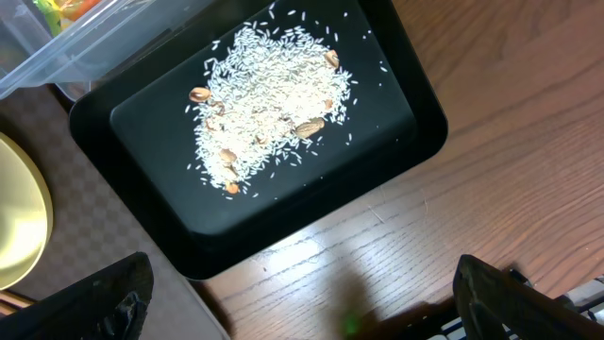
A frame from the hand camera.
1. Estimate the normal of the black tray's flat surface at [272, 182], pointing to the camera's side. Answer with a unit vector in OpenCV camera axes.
x=0.02, y=0.26, z=-0.97
